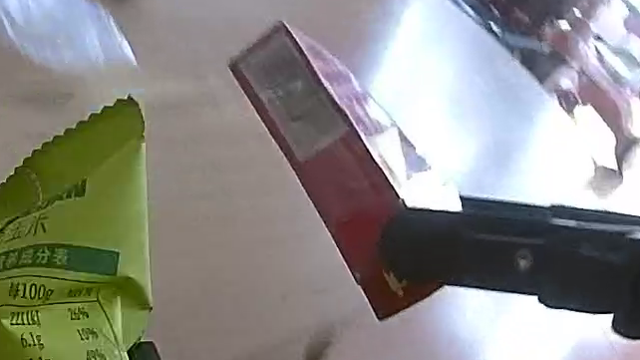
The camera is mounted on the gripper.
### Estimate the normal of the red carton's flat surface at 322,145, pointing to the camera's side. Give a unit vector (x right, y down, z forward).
x=-0.12, y=-0.12, z=-0.99

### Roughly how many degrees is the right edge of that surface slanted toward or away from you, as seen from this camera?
7 deg toward.

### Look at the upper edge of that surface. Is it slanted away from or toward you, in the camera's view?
Away.

